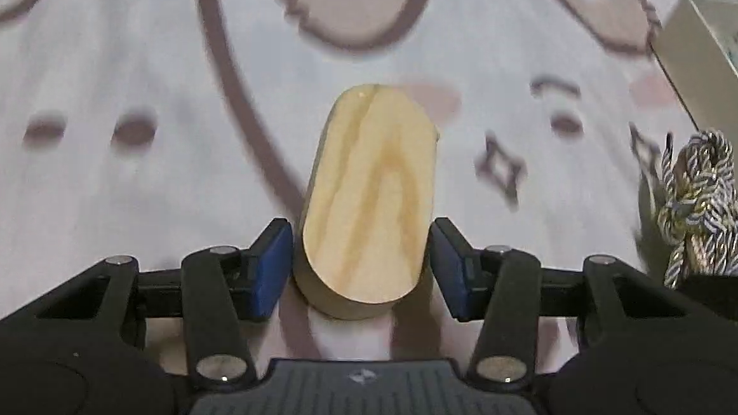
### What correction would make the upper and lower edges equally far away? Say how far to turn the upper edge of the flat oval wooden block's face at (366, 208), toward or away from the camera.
Turn it toward the camera by 22°

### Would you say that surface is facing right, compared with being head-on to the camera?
Yes

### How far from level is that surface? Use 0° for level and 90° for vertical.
2°

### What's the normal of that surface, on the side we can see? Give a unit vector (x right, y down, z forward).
x=0.16, y=-0.38, z=-0.91

